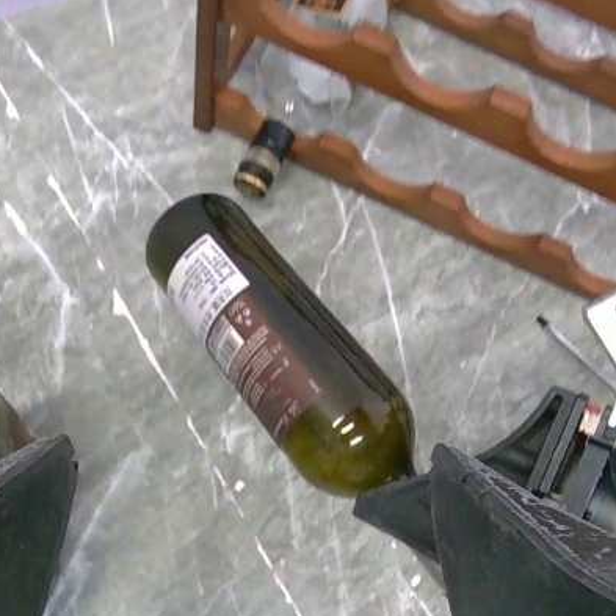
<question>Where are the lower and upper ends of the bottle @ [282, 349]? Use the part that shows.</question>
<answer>[394, 487] and [168, 210]</answer>
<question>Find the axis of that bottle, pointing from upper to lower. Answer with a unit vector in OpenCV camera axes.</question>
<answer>[0.60, 0.69, -0.40]</answer>
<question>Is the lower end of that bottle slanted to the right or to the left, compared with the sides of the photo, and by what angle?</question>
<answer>39° to the right</answer>
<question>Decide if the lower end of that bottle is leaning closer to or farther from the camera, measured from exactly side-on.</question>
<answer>Closer to the camera</answer>
